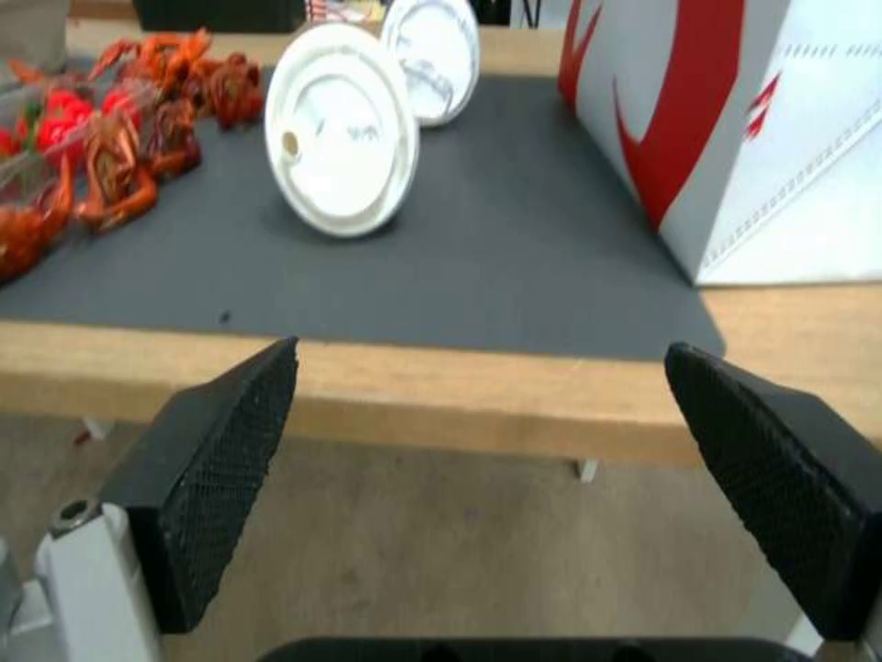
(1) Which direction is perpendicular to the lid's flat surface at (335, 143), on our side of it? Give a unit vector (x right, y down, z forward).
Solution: [0.02, 0.30, -0.95]
